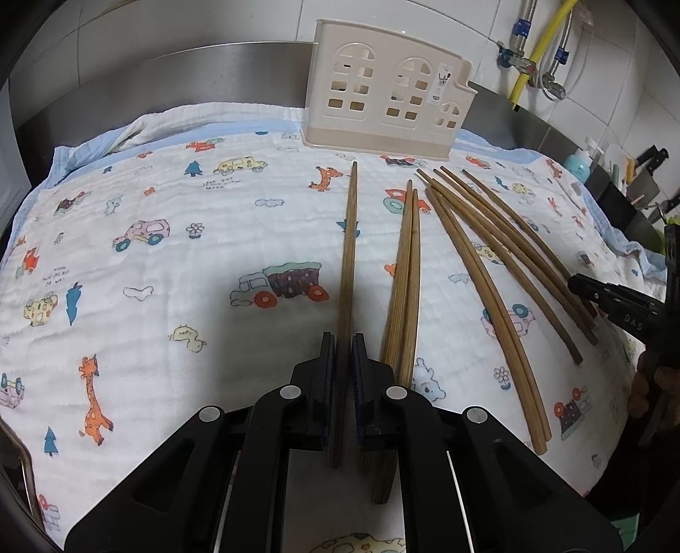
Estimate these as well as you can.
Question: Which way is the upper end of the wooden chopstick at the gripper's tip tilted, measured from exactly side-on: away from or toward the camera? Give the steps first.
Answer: Ends: upper (354, 161); lower (334, 467)
Axis, lower to upper (right, down, forward): [0.07, -0.79, 0.61]
Result: Away from the camera.

